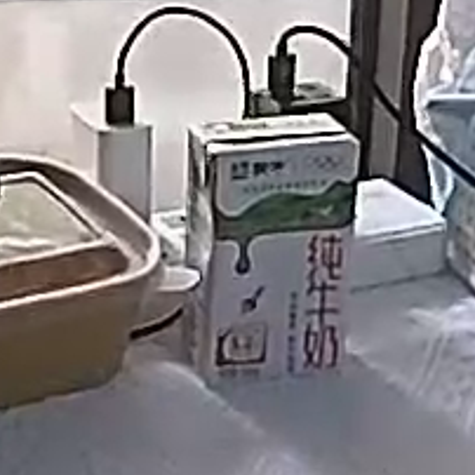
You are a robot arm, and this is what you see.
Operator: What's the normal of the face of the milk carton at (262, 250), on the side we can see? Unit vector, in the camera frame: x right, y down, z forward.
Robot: (0.28, 0.36, -0.89)
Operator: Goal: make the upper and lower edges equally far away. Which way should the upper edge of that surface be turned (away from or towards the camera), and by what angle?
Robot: turn it 22 degrees away from the camera
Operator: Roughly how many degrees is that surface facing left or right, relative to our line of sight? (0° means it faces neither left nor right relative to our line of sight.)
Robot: 18 degrees right
